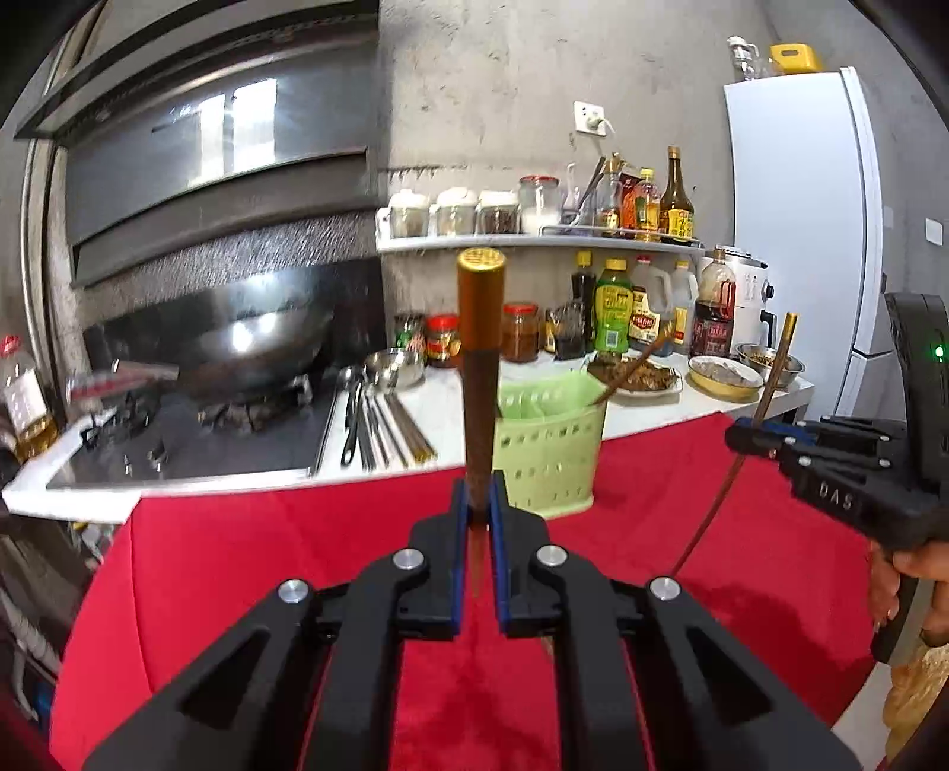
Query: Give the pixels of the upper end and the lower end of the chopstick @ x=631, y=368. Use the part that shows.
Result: x=670, y=328 and x=592, y=407
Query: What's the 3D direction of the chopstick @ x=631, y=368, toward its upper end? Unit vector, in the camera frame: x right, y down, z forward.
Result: x=0.39, y=-0.60, z=-0.70
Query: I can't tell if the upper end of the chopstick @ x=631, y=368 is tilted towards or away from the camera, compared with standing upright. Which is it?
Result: Towards the camera
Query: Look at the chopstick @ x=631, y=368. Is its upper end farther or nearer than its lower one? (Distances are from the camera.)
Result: Nearer
